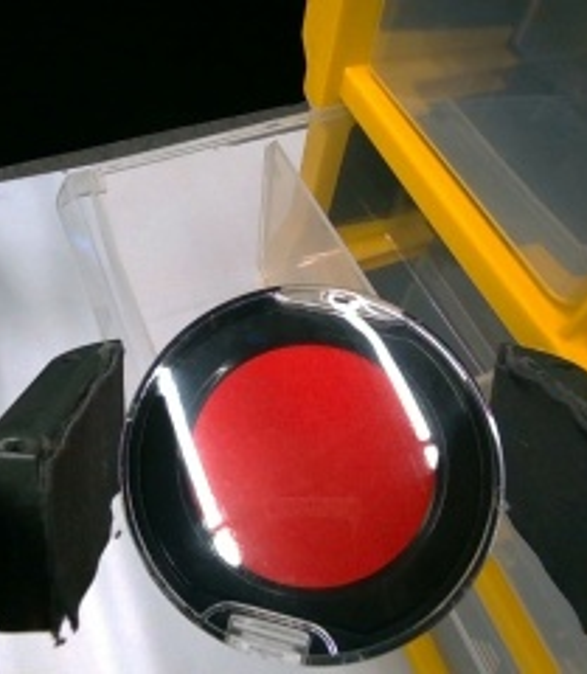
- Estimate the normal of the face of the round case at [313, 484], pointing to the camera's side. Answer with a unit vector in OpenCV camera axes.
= [-0.02, -0.32, -0.95]
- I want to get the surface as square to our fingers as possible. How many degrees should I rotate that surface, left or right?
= turn it 7 degrees right
